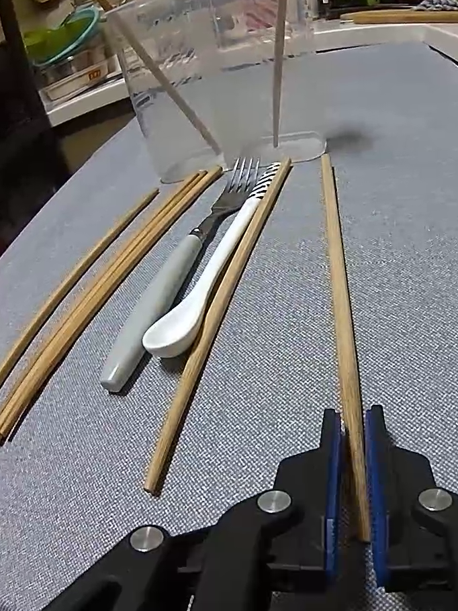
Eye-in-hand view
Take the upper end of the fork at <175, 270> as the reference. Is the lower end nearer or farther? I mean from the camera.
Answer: nearer
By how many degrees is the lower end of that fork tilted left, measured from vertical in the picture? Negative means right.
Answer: 35
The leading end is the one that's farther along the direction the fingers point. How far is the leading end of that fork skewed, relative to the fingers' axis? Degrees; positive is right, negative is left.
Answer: 8
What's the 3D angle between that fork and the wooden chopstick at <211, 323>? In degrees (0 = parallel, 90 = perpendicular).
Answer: 4°
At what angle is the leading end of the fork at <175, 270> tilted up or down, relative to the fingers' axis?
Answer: up by 28°
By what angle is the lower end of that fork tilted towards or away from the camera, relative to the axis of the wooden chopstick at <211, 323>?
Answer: towards the camera by 2°
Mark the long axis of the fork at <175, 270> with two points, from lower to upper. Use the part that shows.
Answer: <102, 387> and <259, 161>
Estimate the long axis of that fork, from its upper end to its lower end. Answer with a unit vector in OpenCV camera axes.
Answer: x=-0.32, y=0.65, z=-0.69
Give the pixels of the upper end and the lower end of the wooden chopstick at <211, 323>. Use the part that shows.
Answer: <290, 159> and <149, 493>
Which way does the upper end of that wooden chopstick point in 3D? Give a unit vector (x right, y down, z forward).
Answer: x=0.29, y=-0.69, z=0.66
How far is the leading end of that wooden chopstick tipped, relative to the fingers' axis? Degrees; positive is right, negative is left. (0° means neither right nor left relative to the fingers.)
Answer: 6
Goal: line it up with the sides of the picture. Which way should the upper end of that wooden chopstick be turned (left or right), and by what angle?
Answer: turn it left by 23°
